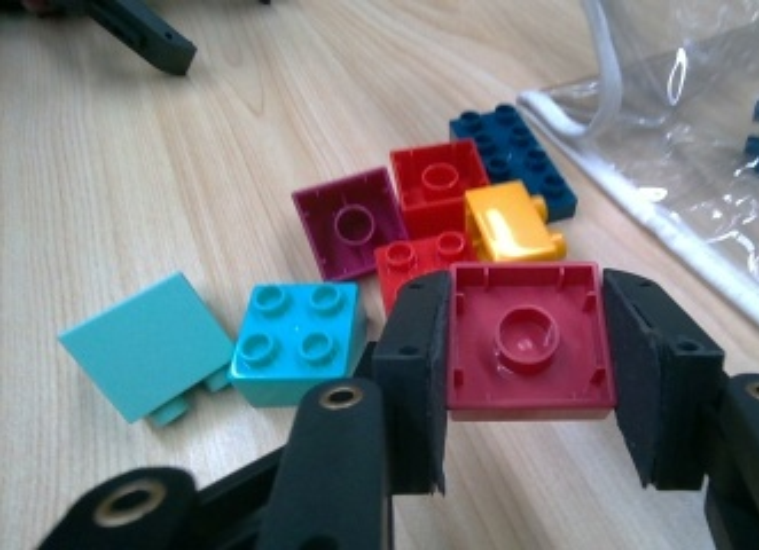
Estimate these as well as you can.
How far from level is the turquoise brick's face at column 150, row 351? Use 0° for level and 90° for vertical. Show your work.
Normal (right, down, forward): x=0.25, y=-0.05, z=-0.97
Up: x=-0.15, y=-0.60, z=-0.78
Result: 41 degrees
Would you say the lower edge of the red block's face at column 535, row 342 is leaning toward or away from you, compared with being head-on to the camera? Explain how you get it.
Normal (right, down, forward): x=-0.15, y=-0.54, z=-0.83
Result: toward
